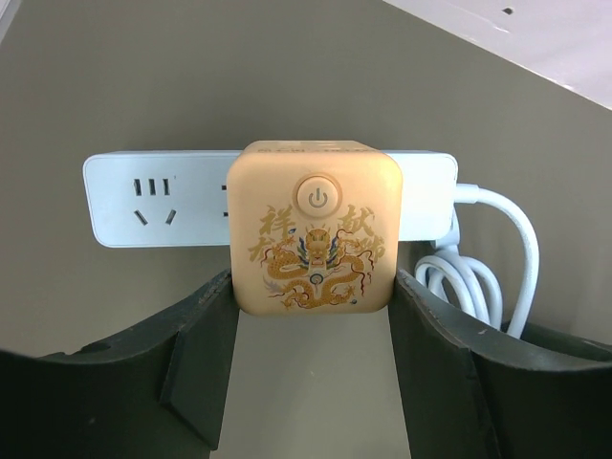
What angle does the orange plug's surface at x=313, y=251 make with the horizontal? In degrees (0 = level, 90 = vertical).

22 degrees

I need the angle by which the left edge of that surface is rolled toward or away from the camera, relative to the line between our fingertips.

Toward by 5 degrees

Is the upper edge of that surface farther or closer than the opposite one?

Closer

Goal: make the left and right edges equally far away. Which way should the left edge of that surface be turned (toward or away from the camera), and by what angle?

Turn it away from the camera by 4 degrees

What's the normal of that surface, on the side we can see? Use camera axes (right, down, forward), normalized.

x=0.05, y=0.24, z=-0.97

